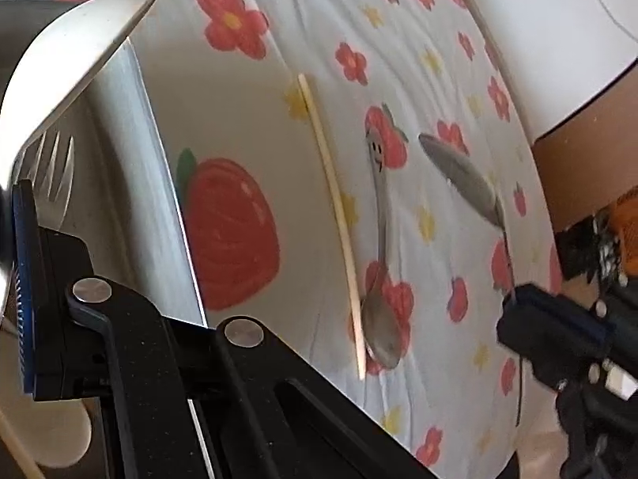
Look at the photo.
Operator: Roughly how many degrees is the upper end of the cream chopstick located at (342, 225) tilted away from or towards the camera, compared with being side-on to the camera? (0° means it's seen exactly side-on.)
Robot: Away by 6 degrees.
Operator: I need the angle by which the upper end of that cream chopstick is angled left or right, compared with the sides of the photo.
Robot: Left by 11 degrees.
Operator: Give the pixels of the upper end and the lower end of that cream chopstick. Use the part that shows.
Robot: (300, 73) and (362, 380)
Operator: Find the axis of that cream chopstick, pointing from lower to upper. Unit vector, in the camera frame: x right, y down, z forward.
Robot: [-0.24, -0.97, 0.08]
